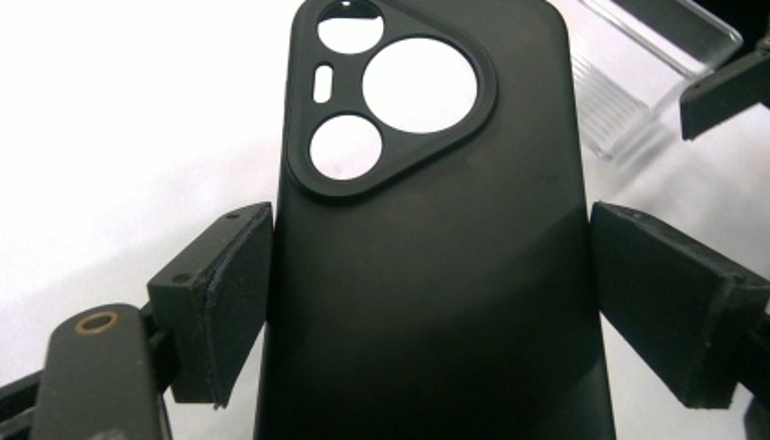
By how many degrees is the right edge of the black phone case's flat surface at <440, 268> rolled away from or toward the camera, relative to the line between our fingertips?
3° toward

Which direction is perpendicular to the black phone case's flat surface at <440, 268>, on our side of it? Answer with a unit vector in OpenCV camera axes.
(-0.06, -0.24, -0.97)

